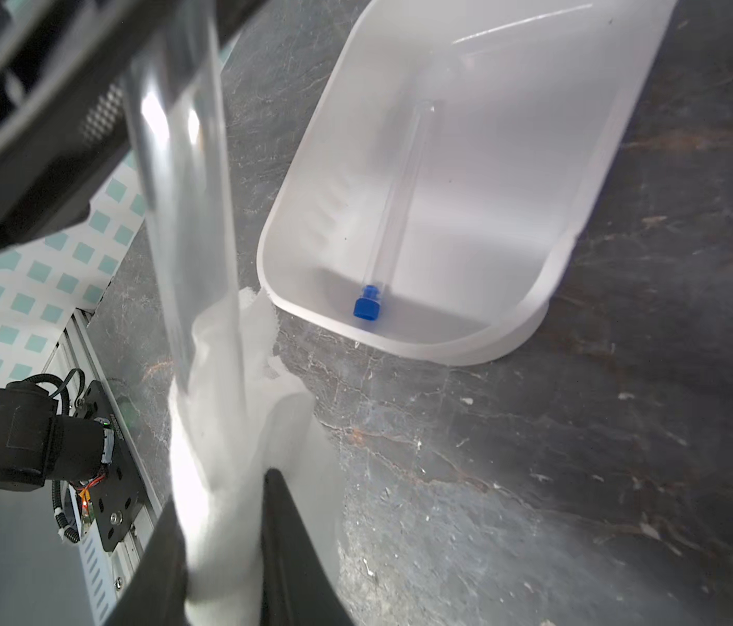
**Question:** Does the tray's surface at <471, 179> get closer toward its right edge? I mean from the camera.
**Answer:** Yes.

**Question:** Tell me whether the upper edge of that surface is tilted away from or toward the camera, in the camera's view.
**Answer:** Away from the camera.

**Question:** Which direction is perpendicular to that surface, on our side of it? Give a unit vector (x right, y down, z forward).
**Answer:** (-0.37, -0.31, -0.88)

